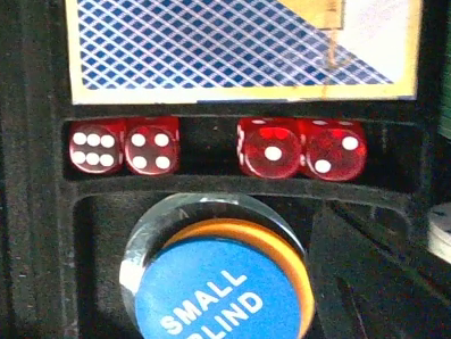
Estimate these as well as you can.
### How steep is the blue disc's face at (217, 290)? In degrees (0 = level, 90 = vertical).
4 degrees

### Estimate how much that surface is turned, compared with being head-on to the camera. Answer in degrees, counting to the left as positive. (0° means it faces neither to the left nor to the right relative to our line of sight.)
-3

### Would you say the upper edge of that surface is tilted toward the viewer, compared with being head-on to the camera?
yep

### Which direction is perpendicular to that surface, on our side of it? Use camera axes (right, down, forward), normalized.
(0.07, 0.36, -0.93)

